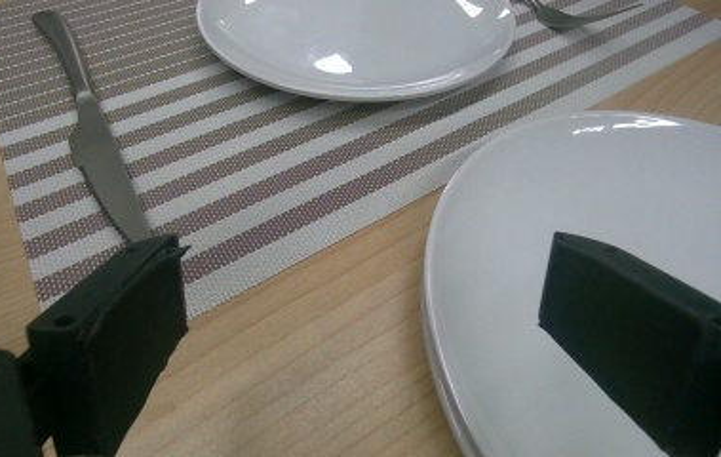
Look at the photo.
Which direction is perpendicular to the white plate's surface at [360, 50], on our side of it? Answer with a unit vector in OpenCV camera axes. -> (0.09, -0.59, -0.81)
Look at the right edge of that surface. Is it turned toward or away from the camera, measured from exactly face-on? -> Away.
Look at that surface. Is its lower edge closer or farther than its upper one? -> Closer.
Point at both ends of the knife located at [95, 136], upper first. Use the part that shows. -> [53, 9] and [131, 243]
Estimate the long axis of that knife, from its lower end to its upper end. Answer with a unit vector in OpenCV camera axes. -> (-0.52, -0.72, 0.45)
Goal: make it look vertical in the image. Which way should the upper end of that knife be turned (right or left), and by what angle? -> Turn it right by 18 degrees.
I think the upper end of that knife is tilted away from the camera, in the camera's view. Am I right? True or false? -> True.
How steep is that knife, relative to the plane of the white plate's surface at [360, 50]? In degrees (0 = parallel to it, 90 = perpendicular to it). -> 1 degree.
